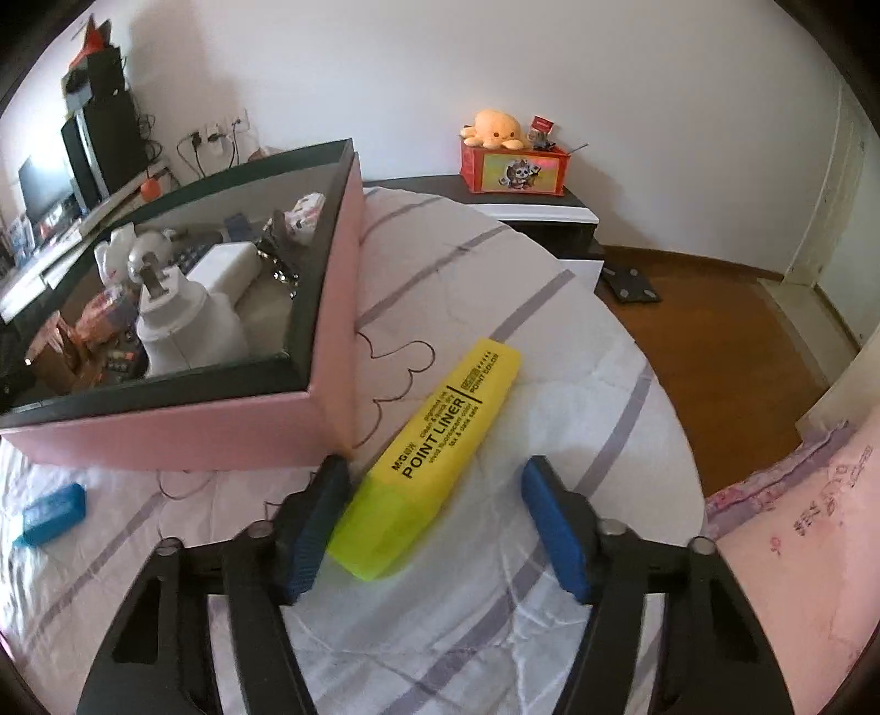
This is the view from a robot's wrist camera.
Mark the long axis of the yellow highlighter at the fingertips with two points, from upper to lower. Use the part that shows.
column 502, row 341 and column 347, row 570
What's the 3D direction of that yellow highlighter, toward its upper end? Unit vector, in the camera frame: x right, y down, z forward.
[0.51, -0.65, 0.57]
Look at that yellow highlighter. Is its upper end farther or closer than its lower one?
farther
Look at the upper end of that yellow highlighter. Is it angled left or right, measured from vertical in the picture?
right
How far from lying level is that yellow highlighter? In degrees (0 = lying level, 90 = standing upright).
1 degree
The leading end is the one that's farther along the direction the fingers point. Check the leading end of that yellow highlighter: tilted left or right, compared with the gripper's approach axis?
right
